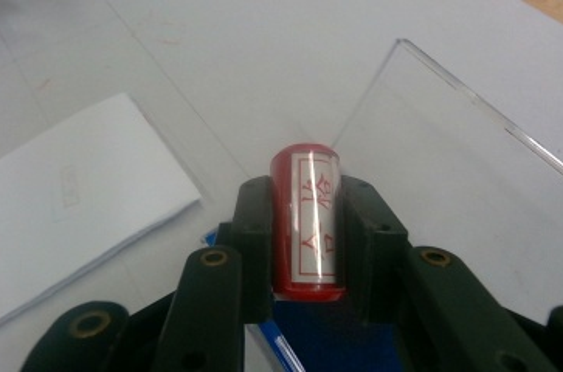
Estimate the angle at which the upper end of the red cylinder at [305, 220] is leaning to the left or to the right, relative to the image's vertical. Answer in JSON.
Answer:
{"direction": "left", "degrees": 2}
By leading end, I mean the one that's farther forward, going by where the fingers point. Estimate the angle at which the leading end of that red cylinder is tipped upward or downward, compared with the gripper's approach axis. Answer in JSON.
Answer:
{"direction": "up", "degrees": 52}
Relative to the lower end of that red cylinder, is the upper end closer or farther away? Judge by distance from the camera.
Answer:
farther away
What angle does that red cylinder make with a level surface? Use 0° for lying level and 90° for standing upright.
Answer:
8 deg
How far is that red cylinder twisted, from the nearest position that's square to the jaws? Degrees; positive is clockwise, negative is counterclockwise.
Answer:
0
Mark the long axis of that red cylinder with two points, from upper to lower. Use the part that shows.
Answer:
[302, 144] and [307, 300]
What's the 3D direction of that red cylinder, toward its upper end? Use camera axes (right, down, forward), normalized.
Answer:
(0.00, -0.94, 0.34)
